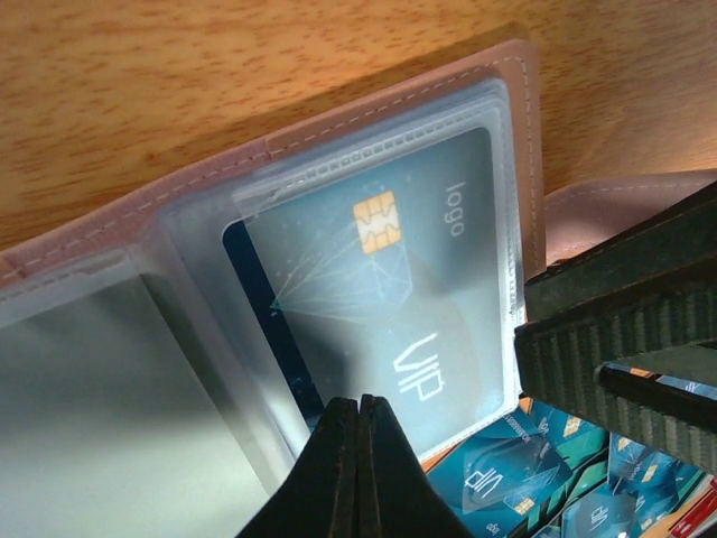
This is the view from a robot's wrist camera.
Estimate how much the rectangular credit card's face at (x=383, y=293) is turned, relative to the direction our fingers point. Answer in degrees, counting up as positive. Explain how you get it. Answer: Normal (right, down, forward): (0.40, 0.44, -0.80)
Fingers: (0.01, -0.44, 0.90)
Result: -2
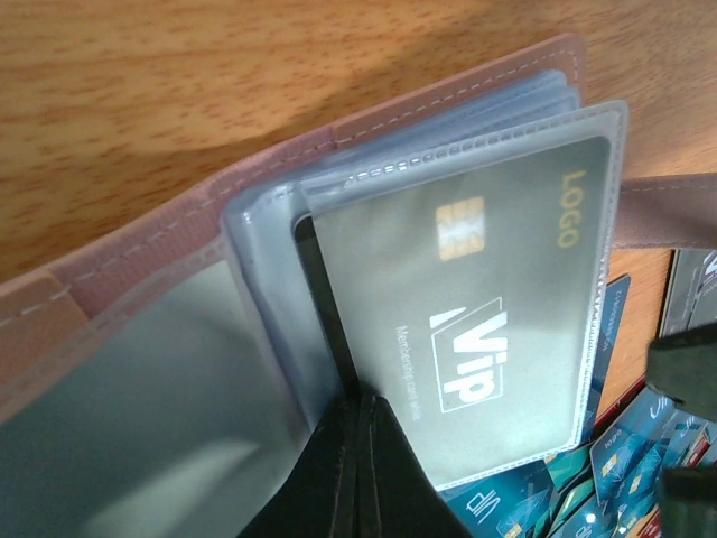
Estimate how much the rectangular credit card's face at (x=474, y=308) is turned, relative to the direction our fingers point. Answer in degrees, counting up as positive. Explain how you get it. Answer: Normal (right, down, forward): (0.21, 0.52, -0.82)
Fingers: (0.01, -0.44, 0.90)
Result: -6
